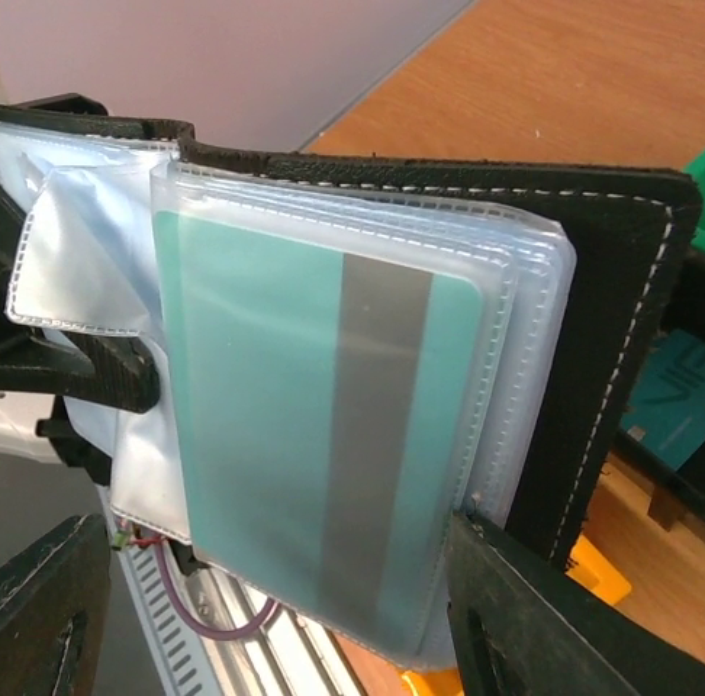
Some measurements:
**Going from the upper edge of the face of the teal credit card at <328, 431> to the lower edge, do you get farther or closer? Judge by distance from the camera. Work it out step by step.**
Normal (right, down, forward): (-0.37, 0.43, -0.83)
Result: farther

